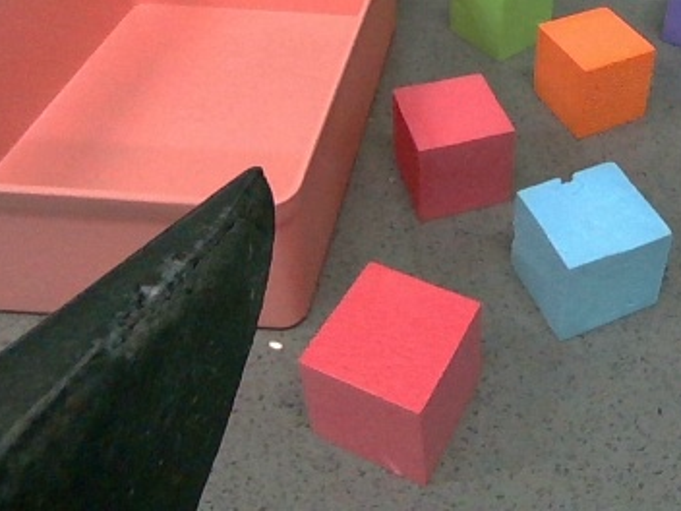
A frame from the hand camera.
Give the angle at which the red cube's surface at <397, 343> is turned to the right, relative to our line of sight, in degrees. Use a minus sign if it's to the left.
-4
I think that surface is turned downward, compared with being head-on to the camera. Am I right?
no
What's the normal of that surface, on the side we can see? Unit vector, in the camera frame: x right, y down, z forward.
x=-0.10, y=-0.65, z=-0.76
